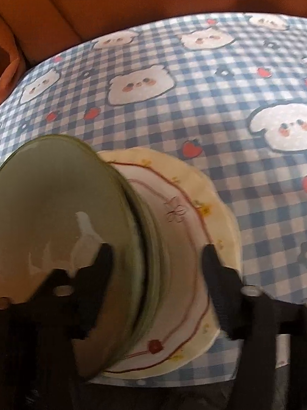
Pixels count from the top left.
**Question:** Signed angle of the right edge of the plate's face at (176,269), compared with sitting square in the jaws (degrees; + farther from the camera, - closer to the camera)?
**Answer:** -9

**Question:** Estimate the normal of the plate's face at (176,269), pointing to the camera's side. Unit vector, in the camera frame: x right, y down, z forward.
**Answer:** (-0.16, -0.34, -0.93)

